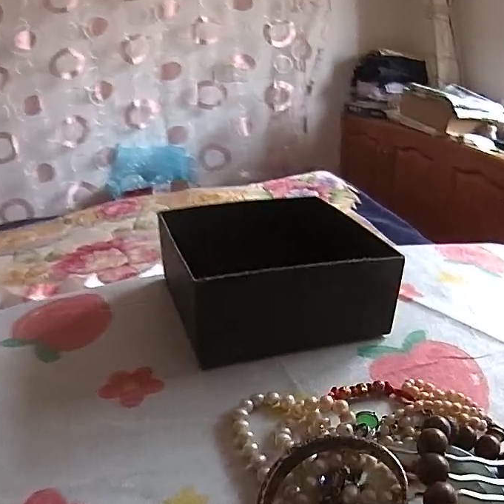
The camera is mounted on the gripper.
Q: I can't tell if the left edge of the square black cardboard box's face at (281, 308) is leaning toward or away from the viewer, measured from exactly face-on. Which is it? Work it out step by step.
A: Normal (right, down, forward): [0.31, 0.37, -0.87]
Result: toward
